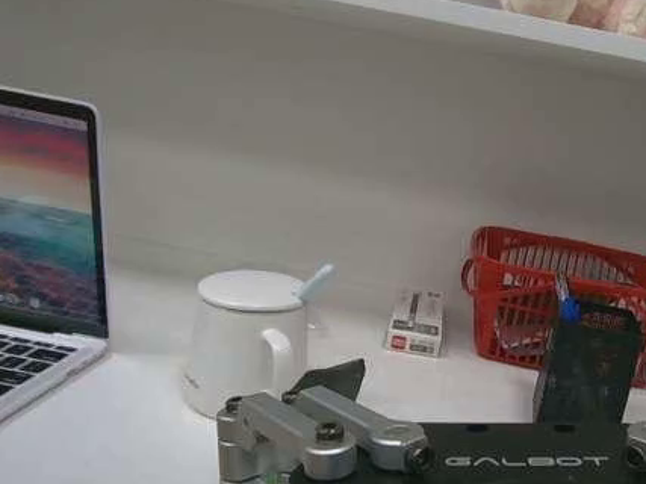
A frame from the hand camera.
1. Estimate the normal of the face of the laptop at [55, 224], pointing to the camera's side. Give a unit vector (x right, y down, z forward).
(-0.28, 0.38, -0.88)
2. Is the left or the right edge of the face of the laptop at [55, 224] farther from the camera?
the left edge
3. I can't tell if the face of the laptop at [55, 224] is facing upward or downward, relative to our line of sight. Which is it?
downward
